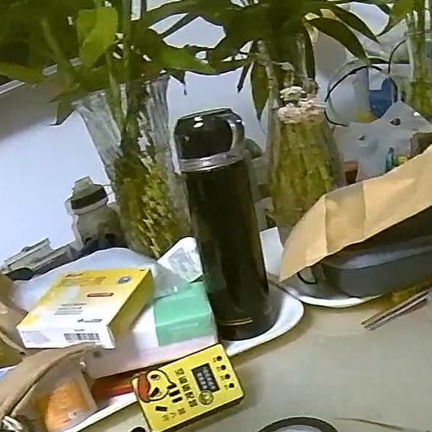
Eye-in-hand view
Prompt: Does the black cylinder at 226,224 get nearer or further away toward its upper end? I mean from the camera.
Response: Nearer.

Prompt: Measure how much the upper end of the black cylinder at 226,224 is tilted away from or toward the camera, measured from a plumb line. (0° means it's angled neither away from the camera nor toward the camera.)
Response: Away from the camera by 1 degree.

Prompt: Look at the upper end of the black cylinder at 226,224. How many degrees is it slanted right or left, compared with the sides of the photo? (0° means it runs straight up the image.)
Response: Left by 10 degrees.

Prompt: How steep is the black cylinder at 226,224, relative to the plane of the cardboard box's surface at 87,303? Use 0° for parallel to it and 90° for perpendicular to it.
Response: 81 degrees.

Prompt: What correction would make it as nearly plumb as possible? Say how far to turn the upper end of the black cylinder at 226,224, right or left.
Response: Turn it left by 2 degrees.

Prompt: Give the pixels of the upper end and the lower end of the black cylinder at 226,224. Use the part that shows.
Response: 206,111 and 247,338

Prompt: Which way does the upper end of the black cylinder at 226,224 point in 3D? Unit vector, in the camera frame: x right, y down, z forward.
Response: (-0.19, -0.95, -0.26)

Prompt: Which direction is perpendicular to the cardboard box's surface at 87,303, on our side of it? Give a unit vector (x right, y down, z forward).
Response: (-0.15, -0.90, -0.41)

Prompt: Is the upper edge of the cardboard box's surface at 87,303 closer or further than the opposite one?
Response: Further.

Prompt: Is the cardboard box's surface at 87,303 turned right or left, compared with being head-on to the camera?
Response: Left.

